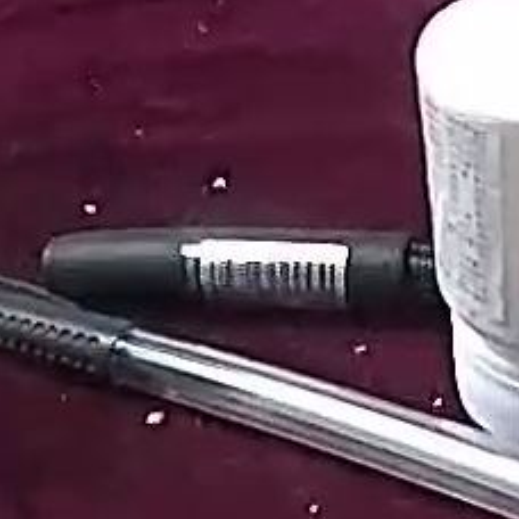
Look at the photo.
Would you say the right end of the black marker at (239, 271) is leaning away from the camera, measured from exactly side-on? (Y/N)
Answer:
N
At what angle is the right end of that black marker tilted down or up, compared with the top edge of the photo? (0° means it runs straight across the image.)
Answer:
Down by 2 degrees
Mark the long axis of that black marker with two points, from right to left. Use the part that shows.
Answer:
(441, 282) and (37, 271)
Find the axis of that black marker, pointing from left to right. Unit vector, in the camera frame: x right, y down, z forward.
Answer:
x=0.93, y=0.03, z=-0.37
